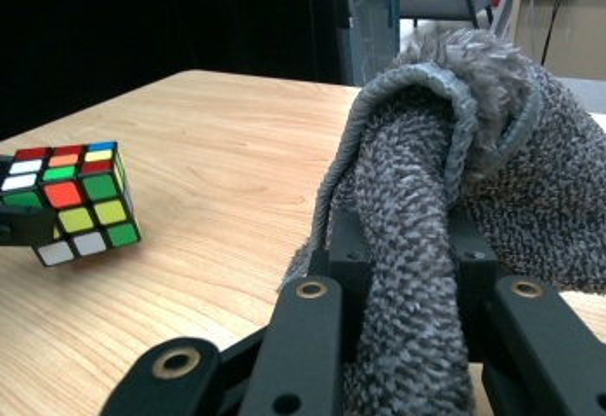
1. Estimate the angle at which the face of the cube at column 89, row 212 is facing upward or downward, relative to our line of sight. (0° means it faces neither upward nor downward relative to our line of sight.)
down by 28 degrees
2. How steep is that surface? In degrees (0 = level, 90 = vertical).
87 degrees
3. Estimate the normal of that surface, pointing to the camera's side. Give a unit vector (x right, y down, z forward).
[0.33, 0.46, -0.82]
